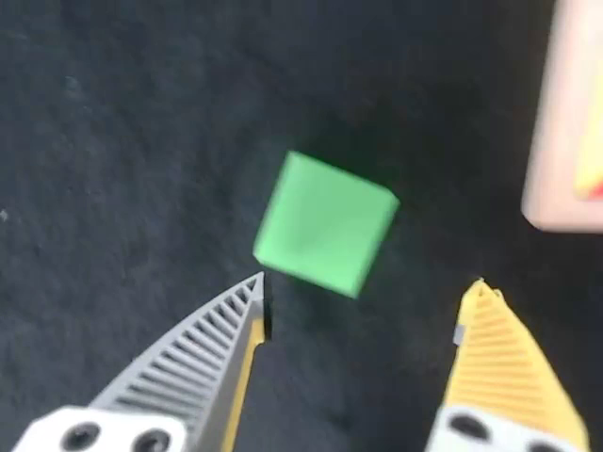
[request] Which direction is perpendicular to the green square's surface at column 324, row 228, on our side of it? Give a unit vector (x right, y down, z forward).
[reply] x=0.02, y=0.31, z=-0.95
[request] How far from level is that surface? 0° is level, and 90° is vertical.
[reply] 4°
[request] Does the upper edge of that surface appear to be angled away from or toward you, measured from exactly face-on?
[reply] Toward me
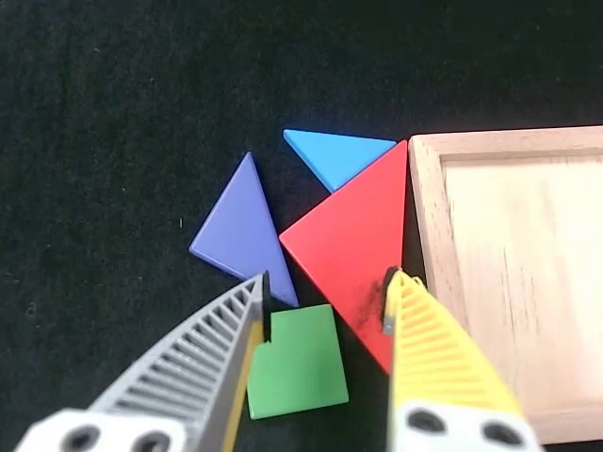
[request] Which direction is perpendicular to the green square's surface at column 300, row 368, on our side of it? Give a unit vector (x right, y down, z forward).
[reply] x=0.05, y=-0.24, z=-0.97
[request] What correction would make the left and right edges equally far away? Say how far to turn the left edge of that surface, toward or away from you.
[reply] Turn it away from me by 2°
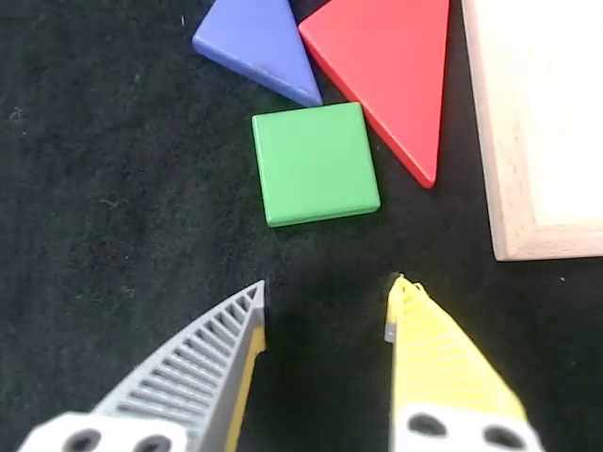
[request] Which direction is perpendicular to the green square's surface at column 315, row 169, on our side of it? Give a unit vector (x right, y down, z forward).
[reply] x=0.02, y=-0.11, z=-0.99
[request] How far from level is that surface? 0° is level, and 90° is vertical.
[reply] 1°
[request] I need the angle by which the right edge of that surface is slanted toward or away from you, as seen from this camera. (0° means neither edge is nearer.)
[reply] Away from me by 3°
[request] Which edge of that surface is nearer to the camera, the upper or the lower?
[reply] The lower edge
